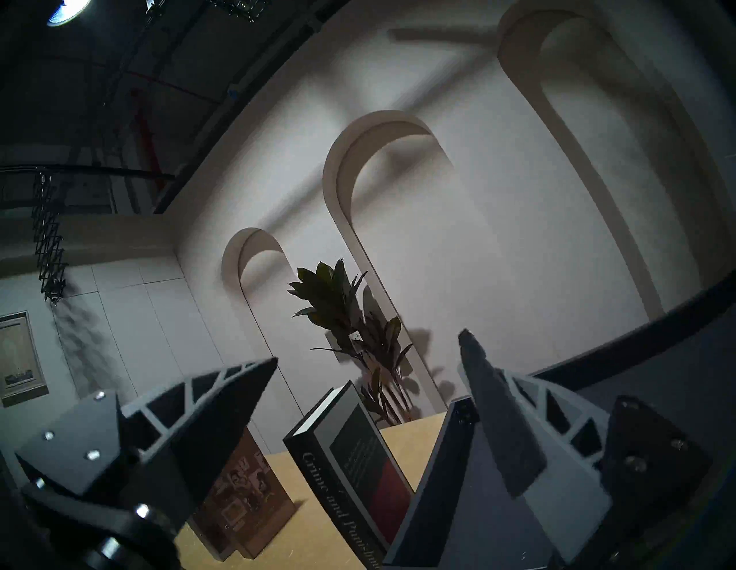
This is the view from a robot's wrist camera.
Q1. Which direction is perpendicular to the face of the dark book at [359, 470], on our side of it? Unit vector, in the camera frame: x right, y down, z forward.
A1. (0.84, -0.48, -0.23)

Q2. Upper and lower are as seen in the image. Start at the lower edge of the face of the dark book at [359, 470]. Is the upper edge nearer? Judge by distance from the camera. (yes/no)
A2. No

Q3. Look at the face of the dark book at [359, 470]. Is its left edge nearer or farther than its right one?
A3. Nearer

